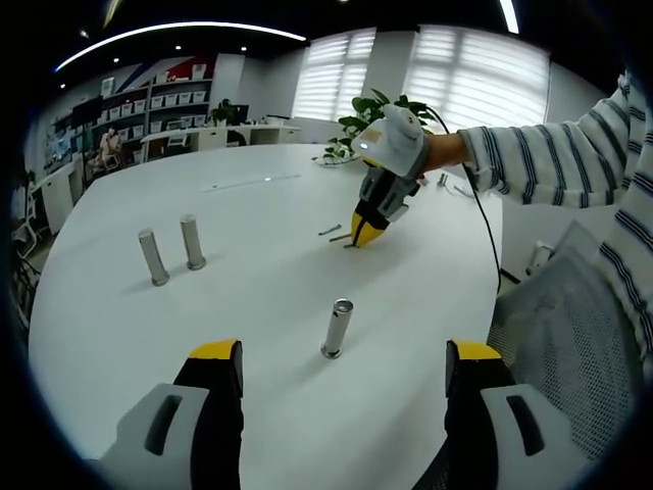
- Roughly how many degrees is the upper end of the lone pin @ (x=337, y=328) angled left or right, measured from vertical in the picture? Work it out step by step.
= Ends: upper (x=345, y=298); lower (x=328, y=358)
Result: 16 degrees right
